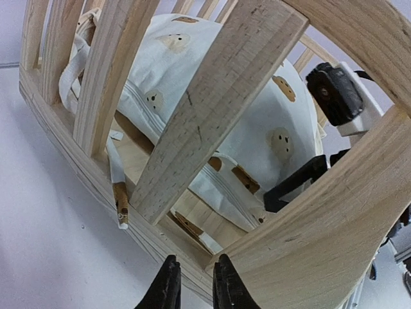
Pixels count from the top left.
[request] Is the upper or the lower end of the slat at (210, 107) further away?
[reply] Lower
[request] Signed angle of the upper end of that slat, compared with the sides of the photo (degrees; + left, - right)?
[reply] -34
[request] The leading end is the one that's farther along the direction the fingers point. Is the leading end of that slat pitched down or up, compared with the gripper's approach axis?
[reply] Down
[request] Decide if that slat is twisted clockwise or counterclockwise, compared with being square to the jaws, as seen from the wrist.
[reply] Clockwise
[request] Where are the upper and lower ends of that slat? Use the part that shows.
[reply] (283, 1) and (139, 215)
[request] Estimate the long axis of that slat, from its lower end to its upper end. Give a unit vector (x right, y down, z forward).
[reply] [0.49, -0.64, -0.59]
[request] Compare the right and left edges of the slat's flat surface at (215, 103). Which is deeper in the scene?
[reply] Left
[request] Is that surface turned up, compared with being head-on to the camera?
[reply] No
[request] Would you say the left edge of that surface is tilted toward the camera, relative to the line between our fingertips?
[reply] No
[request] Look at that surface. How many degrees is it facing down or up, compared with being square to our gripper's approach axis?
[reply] 0 deg
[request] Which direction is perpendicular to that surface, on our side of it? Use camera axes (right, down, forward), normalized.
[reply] [-0.46, 0.39, -0.80]
